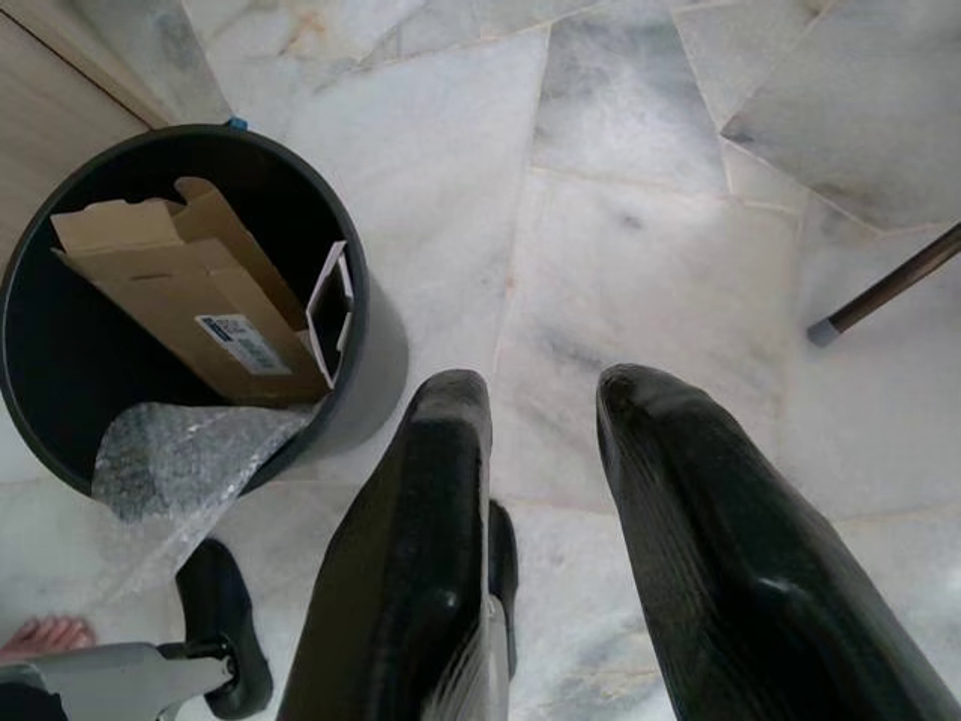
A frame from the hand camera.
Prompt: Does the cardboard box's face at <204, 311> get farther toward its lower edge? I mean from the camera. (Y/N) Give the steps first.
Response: Normal (right, down, forward): (-0.06, 0.80, -0.60)
Result: Y

